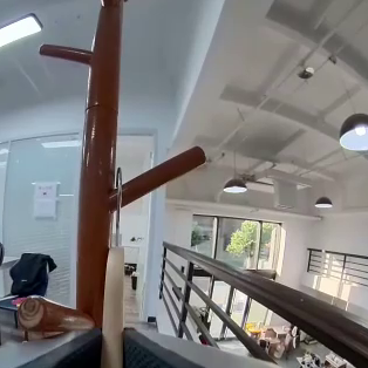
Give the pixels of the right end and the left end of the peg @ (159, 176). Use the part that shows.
(204, 153) and (117, 198)
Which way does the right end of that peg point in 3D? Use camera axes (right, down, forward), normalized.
[0.86, -0.44, 0.27]
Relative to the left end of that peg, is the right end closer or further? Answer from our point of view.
further
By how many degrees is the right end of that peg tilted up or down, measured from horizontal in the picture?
28° up
